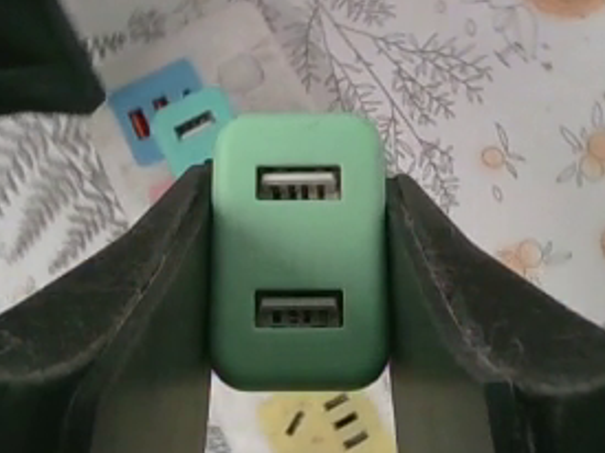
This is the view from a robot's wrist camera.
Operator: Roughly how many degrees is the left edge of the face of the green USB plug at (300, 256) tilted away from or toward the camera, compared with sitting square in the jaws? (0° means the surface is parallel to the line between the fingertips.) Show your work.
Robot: Normal (right, down, forward): x=0.02, y=0.00, z=-1.00
Line between the fingertips: x=1.00, y=0.01, z=-0.01
Result: 2 degrees toward the camera
